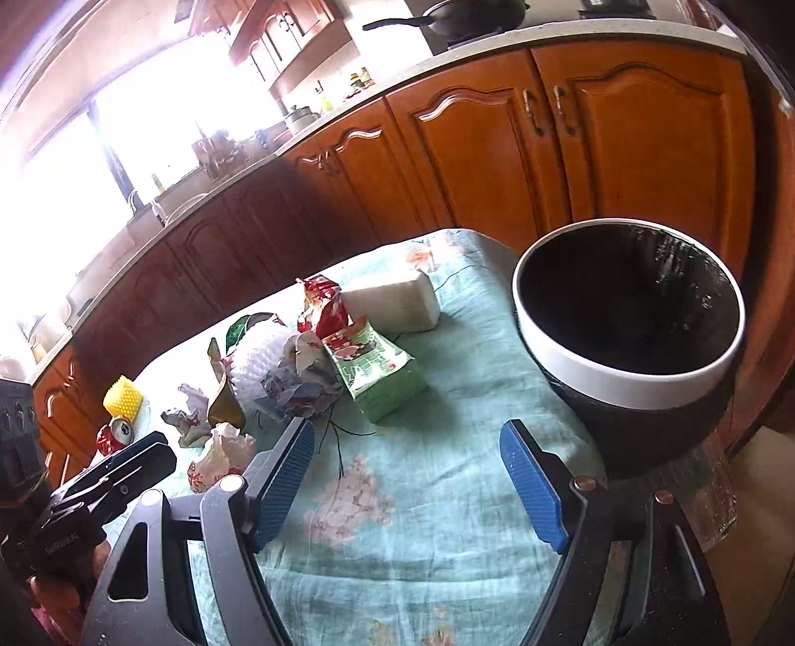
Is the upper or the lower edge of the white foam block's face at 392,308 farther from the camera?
Lower
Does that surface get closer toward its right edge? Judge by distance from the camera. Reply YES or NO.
YES
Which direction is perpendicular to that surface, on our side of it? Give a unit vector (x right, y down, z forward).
(-0.37, 0.57, -0.74)
